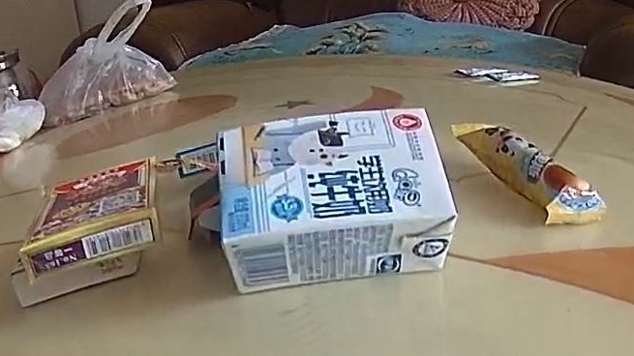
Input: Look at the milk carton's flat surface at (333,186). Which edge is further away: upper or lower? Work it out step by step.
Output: Normal (right, down, forward): (-0.04, -0.66, -0.75)
Result: Upper
